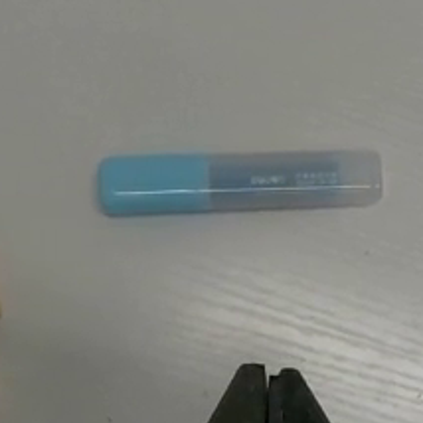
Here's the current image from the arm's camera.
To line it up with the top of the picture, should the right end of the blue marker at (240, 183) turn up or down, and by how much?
Turn it 2° down.
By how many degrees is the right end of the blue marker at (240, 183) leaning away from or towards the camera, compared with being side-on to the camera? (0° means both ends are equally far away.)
6° away.
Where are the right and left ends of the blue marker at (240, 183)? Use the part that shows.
(380, 177) and (97, 188)
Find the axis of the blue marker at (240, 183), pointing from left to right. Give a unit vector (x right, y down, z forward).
x=1.00, y=-0.05, z=0.07
